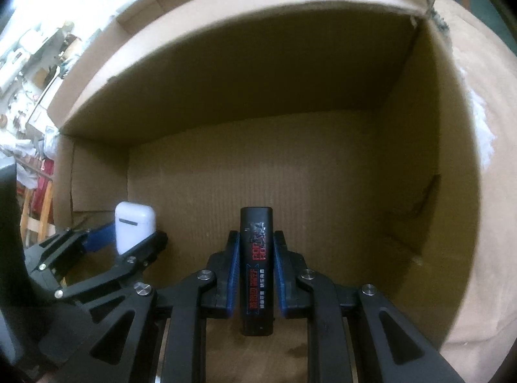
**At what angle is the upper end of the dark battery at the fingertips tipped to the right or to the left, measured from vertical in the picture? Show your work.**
Ends: upper <256, 207>; lower <259, 336>
Result: 1° left.

